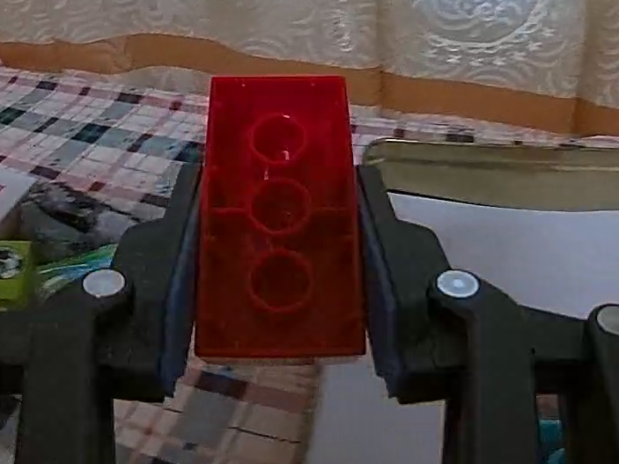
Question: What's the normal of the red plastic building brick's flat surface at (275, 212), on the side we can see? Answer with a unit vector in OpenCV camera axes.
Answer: (0.00, -0.28, -0.96)

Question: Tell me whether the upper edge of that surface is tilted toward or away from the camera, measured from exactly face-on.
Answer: Away

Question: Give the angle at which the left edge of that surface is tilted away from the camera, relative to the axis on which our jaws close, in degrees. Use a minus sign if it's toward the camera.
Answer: 4

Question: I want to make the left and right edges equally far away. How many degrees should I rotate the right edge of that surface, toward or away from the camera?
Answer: Turn it 4 degrees away from the camera

